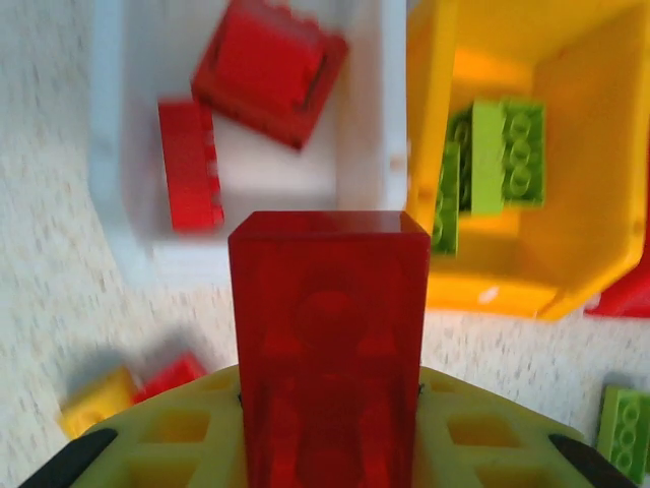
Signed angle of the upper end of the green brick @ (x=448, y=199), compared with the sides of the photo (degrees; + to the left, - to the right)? -5
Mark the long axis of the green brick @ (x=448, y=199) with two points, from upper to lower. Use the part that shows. (x=452, y=142) and (x=443, y=254)
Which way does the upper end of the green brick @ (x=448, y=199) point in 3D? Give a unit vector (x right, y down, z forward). x=0.09, y=-1.00, z=0.02
